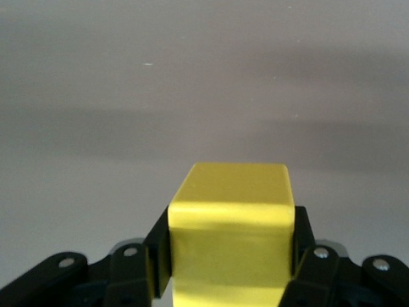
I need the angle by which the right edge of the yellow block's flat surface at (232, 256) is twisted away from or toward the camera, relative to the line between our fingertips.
0°

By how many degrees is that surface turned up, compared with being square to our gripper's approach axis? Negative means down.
-5

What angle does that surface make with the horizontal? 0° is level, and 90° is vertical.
9°

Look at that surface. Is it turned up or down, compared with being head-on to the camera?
down

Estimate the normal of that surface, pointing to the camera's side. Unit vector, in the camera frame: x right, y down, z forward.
x=-0.15, y=0.34, z=-0.93

